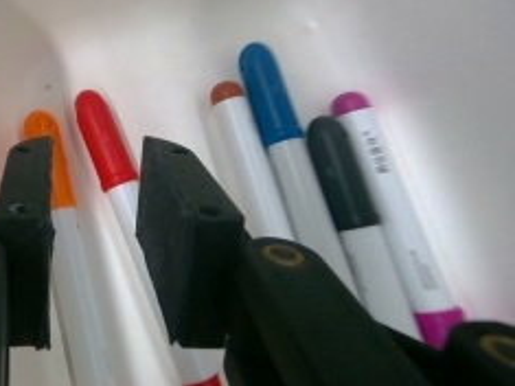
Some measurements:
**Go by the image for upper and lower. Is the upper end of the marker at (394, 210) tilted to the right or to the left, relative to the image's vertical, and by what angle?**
to the left by 22 degrees

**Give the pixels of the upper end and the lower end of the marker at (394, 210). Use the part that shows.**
(347, 93) and (450, 346)

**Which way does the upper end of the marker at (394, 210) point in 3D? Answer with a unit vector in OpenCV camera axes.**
x=-0.27, y=-0.96, z=0.09

